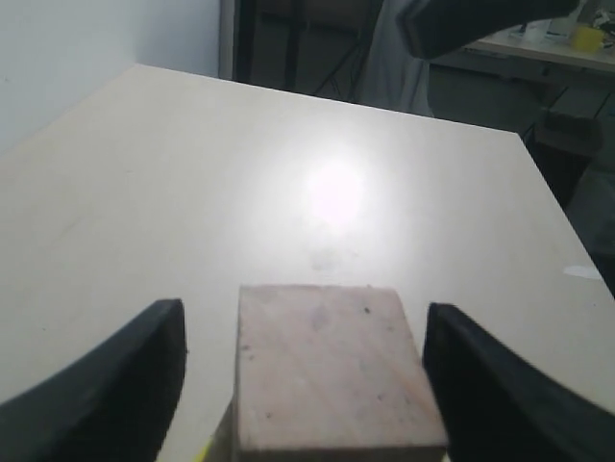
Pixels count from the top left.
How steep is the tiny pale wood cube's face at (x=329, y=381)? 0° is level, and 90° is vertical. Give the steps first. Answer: Normal (right, down, forward): x=0.13, y=-0.79, z=-0.59
Up: x=0.15, y=-0.79, z=-0.59
Result: 1°
